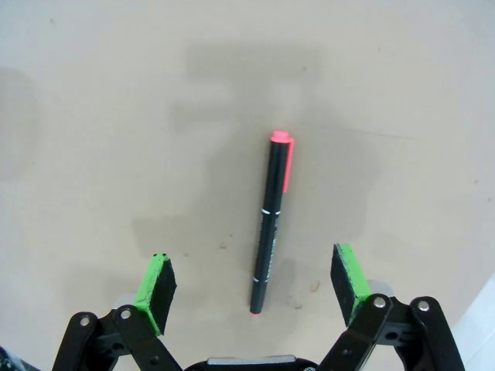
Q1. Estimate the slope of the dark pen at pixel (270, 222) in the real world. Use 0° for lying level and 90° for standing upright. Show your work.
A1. Ends: lower (254, 313); upper (283, 130)
Axis, upper to lower (right, down, forward): x=-0.11, y=0.94, z=0.34
Up: x=0.07, y=0.31, z=-0.95
Result: 2°

